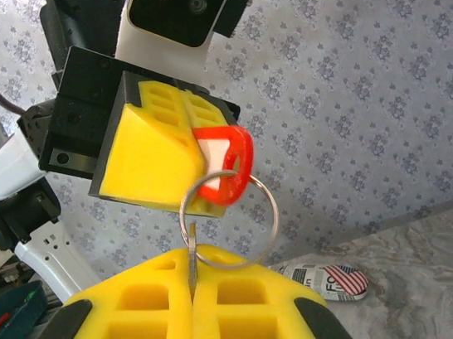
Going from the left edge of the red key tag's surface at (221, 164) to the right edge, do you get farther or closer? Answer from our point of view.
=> Closer.
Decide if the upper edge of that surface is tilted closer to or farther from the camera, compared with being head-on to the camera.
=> Farther.
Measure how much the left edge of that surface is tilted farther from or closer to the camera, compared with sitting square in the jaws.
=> Farther by 64 degrees.
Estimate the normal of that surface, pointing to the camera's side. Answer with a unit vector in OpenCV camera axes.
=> x=-0.85, y=-0.12, z=-0.51
